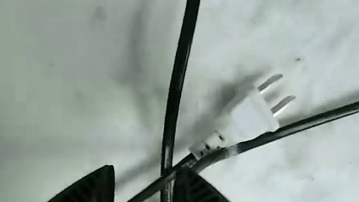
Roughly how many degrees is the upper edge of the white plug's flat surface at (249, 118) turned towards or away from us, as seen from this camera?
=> Towards us by 6 deg.
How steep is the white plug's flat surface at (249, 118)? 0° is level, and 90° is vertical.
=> 2 deg.
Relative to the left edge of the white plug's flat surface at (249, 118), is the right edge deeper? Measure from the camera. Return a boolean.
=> True
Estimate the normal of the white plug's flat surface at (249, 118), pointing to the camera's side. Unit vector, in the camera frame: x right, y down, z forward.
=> [0.24, 0.03, -0.97]
